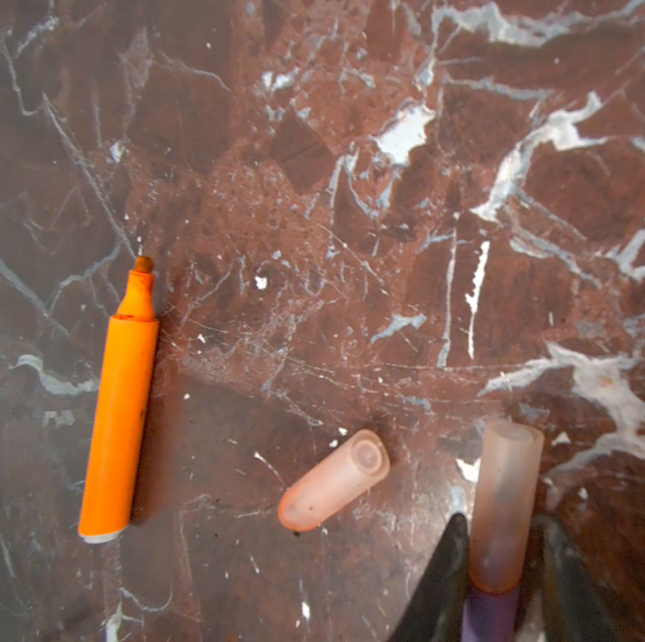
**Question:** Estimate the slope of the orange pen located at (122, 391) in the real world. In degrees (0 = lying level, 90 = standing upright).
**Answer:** 0°

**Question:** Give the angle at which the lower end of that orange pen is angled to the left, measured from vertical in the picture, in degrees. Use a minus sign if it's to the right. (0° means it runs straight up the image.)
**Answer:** 8

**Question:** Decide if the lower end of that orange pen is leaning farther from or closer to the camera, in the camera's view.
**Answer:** farther

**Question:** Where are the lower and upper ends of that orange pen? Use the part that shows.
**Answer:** (100, 542) and (142, 256)

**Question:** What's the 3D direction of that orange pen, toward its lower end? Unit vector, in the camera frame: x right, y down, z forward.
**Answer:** (-0.18, 0.97, 0.17)

